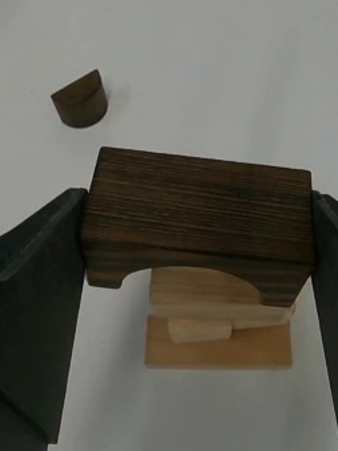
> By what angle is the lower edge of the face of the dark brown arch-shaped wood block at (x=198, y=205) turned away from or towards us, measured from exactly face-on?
towards us by 28°
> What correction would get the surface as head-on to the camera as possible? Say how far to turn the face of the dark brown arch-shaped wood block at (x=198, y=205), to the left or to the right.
turn it to the left by 4°
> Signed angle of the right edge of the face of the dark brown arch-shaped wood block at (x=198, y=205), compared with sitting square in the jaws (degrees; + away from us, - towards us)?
4
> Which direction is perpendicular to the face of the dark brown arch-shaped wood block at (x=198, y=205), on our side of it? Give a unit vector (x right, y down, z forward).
[0.02, -0.43, -0.90]
